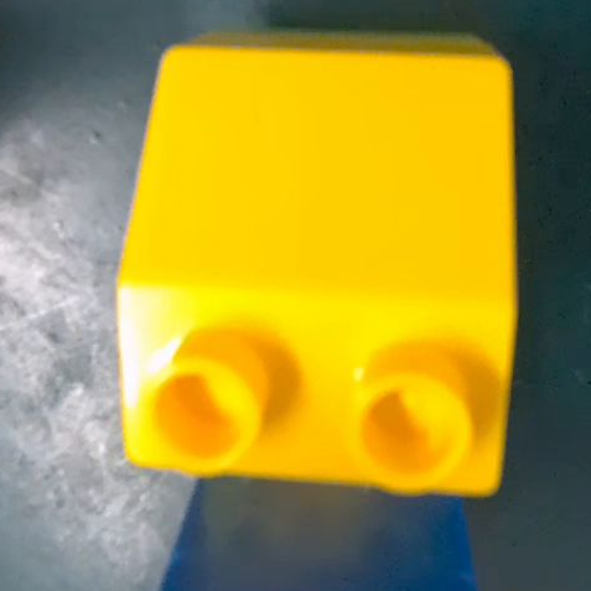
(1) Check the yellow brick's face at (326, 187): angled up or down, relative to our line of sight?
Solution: up
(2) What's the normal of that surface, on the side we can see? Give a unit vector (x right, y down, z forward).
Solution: x=-0.02, y=-0.39, z=-0.92
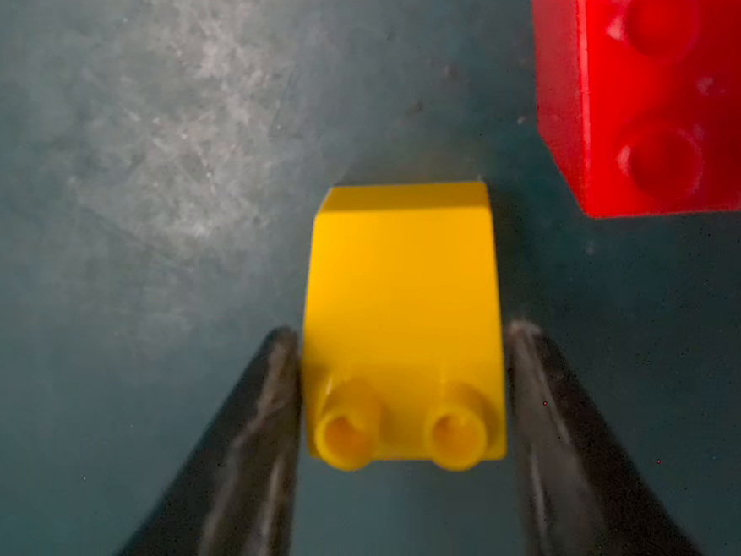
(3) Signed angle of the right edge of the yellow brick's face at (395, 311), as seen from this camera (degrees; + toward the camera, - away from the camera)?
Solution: 4
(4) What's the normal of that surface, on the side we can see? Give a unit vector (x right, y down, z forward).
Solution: x=-0.09, y=-0.31, z=-0.94
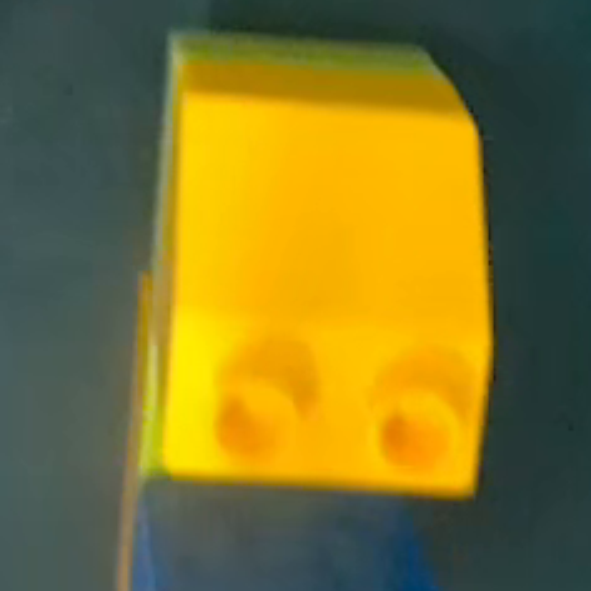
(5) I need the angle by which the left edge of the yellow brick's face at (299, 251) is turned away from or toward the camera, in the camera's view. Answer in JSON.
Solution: {"direction": "toward", "degrees": 13}
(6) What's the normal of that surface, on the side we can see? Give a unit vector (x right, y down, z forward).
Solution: x=0.22, y=-0.08, z=-0.97
